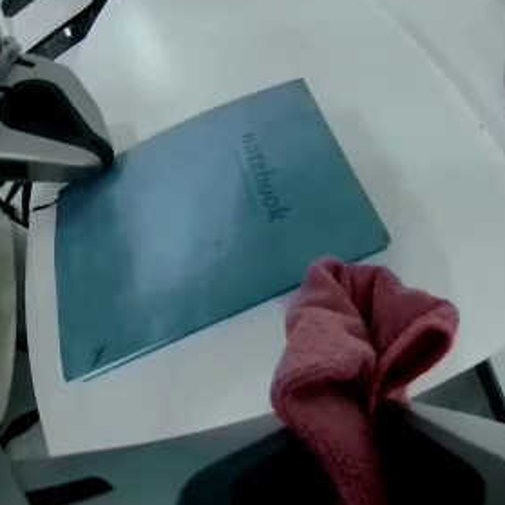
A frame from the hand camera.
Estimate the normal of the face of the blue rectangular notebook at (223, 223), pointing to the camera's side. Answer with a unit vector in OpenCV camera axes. x=-0.32, y=-0.33, z=-0.89
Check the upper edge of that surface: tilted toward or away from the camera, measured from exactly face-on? away
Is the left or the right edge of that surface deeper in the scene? left
